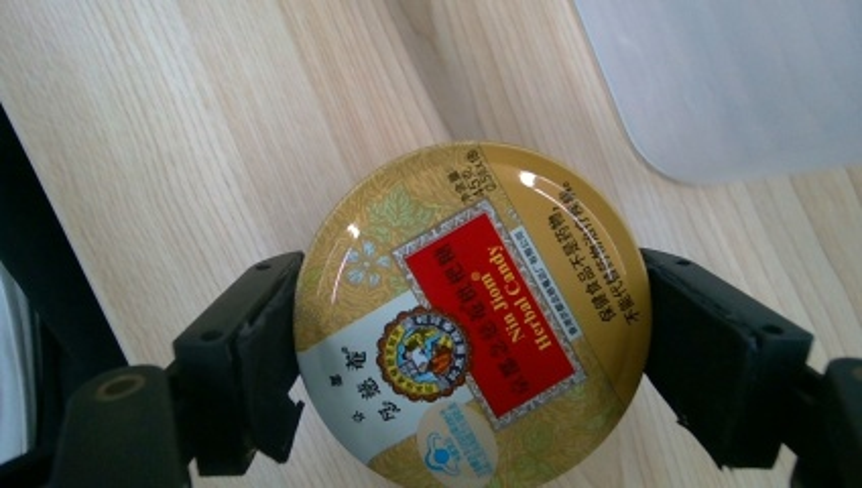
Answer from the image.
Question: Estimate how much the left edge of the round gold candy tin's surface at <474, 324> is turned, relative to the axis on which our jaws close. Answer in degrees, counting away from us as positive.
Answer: -2

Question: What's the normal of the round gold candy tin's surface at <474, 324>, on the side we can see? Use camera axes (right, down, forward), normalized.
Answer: [0.04, 0.06, -1.00]

